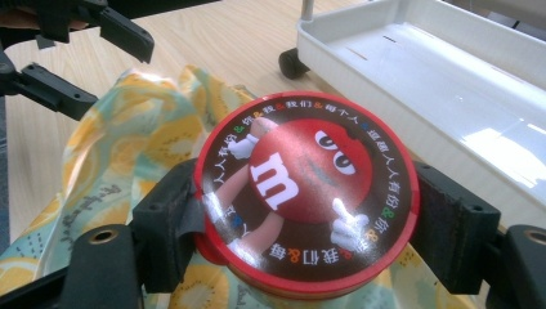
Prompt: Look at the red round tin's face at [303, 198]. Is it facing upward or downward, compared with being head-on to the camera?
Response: Up.

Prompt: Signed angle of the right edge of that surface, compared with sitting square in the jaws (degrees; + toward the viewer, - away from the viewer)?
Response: 1

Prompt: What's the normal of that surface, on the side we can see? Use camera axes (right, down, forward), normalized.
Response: (-0.01, -0.52, -0.86)

